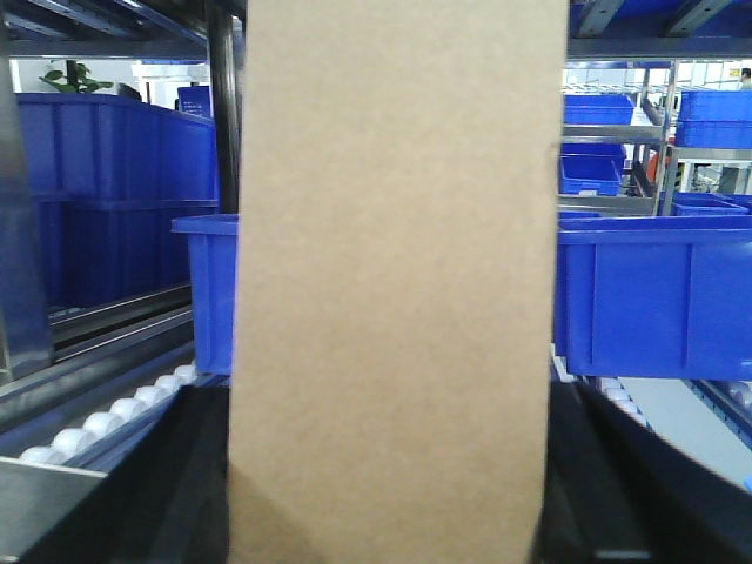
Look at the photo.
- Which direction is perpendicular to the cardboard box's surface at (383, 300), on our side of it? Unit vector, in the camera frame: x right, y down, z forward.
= x=-0.06, y=0.07, z=-1.00
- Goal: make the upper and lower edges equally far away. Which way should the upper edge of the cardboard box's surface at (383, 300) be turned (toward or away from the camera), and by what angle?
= turn it 6° away from the camera
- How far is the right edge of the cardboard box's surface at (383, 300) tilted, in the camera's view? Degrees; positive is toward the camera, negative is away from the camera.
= 3
